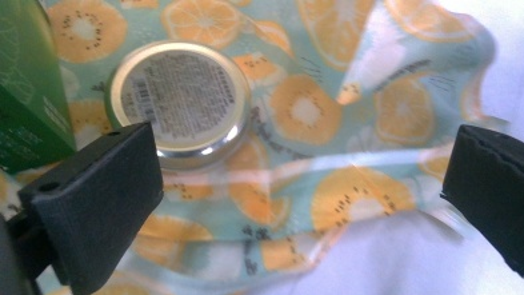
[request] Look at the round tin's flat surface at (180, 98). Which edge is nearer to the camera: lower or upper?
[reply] the lower edge
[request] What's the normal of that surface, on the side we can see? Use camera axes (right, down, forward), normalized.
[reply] [0.13, -0.42, -0.90]
